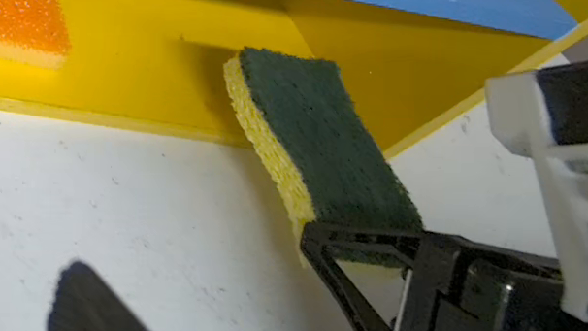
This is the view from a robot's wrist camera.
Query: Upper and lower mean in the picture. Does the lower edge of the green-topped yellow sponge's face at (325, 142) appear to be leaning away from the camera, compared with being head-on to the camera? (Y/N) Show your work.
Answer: Normal (right, down, forward): (0.63, -0.43, -0.64)
Result: N
